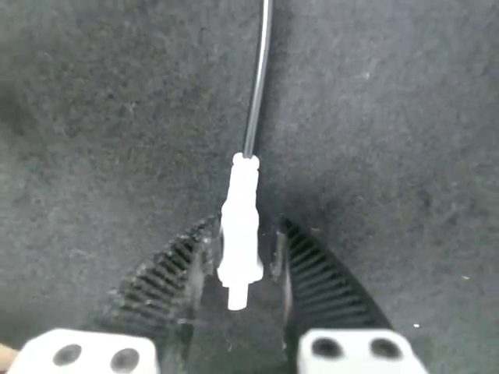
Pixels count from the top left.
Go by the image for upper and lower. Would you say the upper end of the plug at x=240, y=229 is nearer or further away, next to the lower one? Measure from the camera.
Nearer
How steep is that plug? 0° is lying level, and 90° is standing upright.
20°
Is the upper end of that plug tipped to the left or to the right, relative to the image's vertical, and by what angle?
To the right by 2°
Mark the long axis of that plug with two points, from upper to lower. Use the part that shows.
x=243, y=153 and x=237, y=310
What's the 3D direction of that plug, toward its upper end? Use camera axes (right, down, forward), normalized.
(0.04, -0.99, -0.12)
